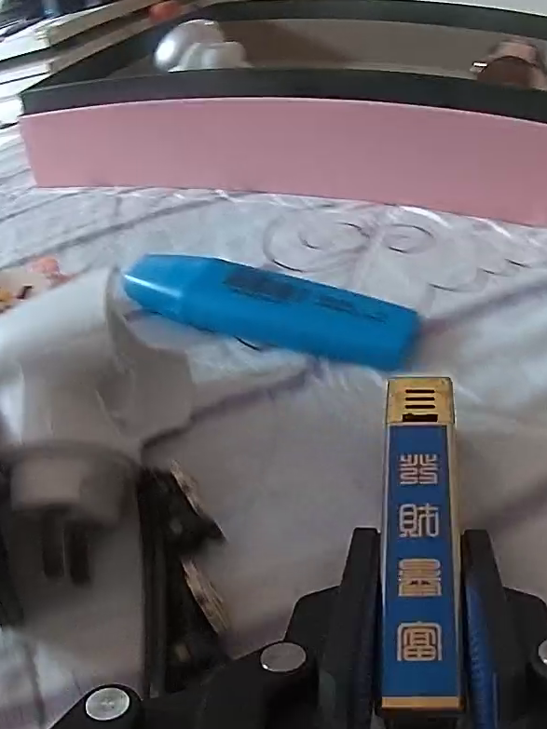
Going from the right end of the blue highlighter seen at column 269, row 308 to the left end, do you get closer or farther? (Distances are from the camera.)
Farther
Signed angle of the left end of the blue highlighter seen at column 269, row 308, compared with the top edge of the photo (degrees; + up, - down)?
14
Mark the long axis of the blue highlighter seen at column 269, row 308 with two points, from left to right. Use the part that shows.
column 124, row 273 and column 413, row 345
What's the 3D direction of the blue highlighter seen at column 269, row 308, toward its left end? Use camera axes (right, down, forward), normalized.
[-0.89, -0.25, 0.38]
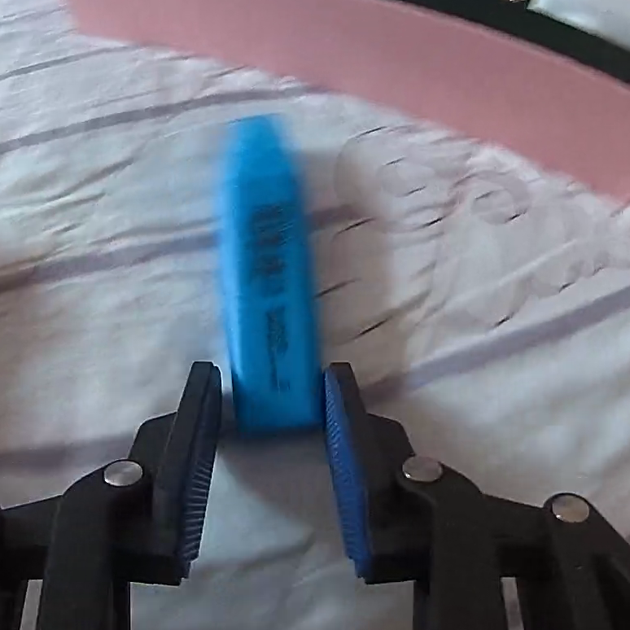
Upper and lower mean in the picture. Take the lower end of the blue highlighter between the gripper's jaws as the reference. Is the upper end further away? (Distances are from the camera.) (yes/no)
Yes
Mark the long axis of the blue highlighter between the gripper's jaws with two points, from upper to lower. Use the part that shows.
column 255, row 115 and column 282, row 437
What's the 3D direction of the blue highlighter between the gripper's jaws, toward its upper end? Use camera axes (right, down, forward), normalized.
[-0.11, -0.94, 0.32]
